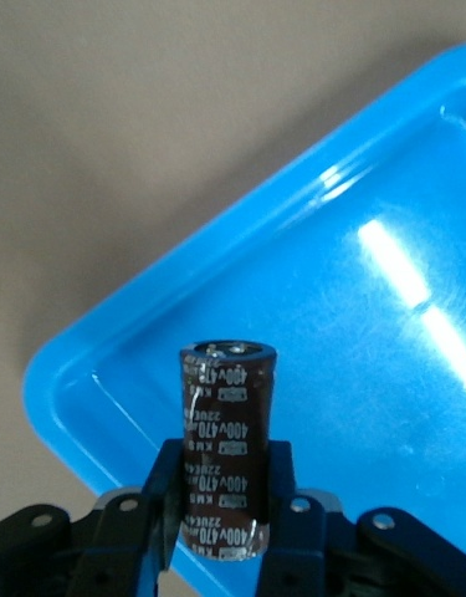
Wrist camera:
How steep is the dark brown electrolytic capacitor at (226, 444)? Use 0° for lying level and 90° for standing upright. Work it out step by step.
Ends: lower (227, 560); upper (226, 341)
Axis, upper to lower (right, down, forward): x=0.00, y=1.00, z=0.07
Up: x=-0.02, y=0.29, z=-0.96
Result: 13°

